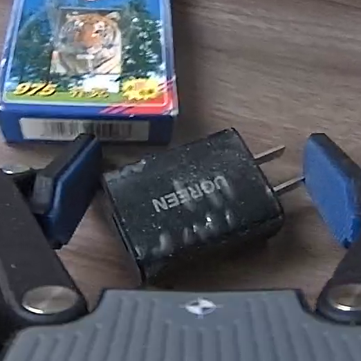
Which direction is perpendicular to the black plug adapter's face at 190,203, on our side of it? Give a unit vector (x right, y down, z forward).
x=0.09, y=-0.44, z=-0.90

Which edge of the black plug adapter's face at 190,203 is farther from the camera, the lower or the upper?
the upper edge

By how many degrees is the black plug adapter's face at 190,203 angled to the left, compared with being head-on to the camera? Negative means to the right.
-7

